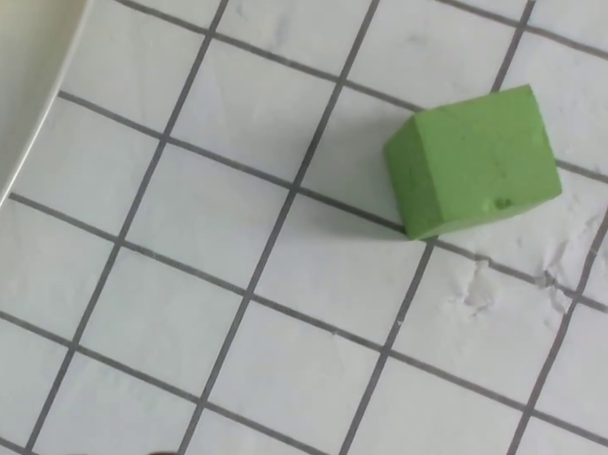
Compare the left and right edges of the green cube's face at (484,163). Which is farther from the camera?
the right edge
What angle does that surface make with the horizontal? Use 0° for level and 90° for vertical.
2 degrees
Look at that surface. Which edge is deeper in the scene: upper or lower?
the upper edge
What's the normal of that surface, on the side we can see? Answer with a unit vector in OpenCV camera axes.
(0.15, -0.19, -0.97)
